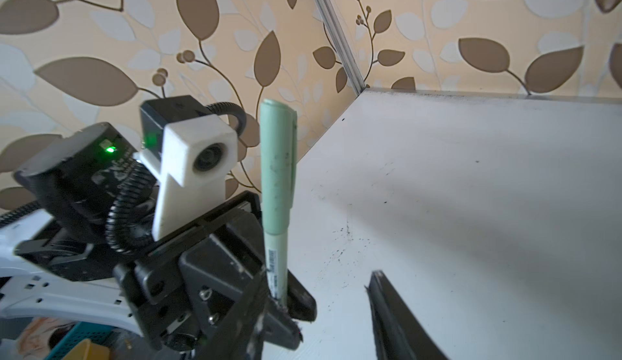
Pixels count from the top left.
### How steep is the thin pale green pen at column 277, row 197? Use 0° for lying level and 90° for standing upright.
52°

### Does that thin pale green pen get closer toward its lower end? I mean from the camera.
no

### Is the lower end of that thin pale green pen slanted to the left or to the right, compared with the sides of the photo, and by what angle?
1° left

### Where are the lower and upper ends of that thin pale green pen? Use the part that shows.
column 275, row 309 and column 279, row 99

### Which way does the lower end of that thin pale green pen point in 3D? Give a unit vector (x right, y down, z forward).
x=-0.08, y=0.86, z=0.50

